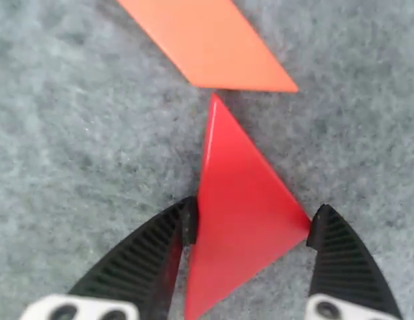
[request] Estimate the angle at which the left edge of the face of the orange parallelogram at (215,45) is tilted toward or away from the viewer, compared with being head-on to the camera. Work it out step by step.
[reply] Normal (right, down, forward): (0.05, 0.37, -0.93)
Result: Toward by 4 degrees
